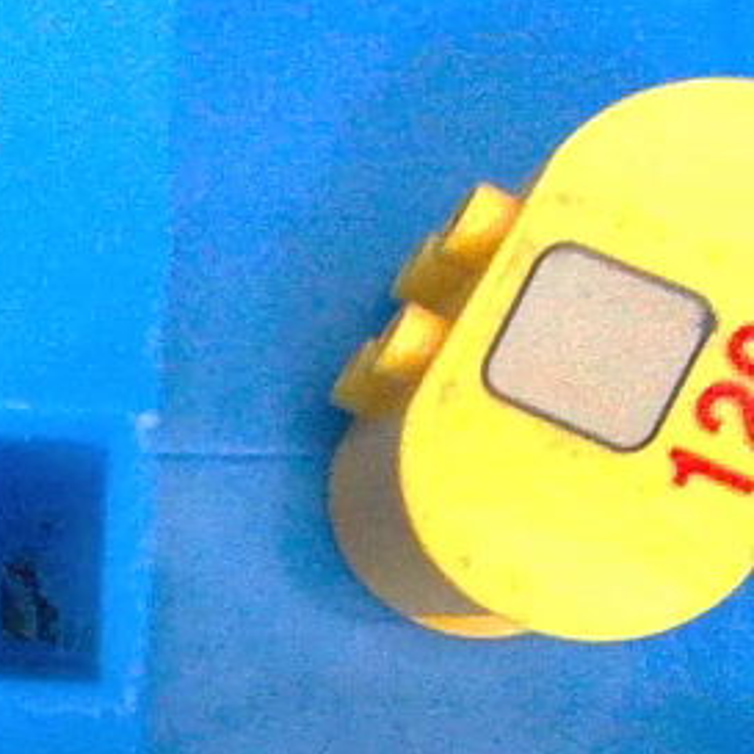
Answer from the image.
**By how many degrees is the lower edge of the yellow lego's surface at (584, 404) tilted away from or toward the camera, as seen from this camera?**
Toward the camera by 8 deg.

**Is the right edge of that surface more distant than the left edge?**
Yes.

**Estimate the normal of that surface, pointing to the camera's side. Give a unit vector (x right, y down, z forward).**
x=0.27, y=-0.15, z=-0.95

